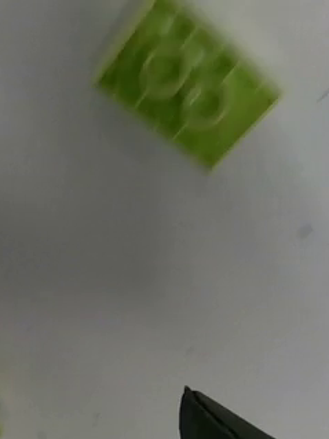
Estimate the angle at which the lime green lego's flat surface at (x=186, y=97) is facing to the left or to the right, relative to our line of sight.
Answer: 7° right
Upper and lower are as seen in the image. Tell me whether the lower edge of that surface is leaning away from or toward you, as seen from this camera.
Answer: away
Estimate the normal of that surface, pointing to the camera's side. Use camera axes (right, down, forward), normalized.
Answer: (0.09, 0.40, -0.91)
